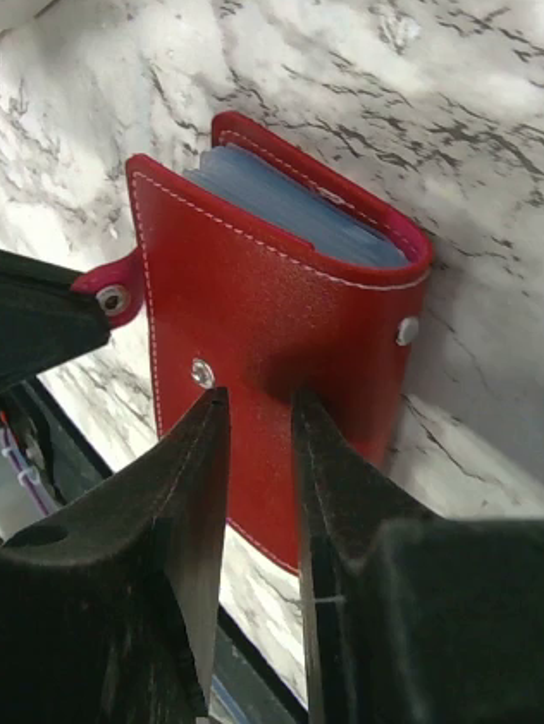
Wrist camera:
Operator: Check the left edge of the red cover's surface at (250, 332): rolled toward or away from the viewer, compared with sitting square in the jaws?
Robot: away from the viewer
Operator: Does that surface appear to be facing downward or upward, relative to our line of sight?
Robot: downward
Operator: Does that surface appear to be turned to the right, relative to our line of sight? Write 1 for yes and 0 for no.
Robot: 0
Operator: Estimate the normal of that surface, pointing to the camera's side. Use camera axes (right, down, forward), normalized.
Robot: [-0.65, 0.47, -0.60]
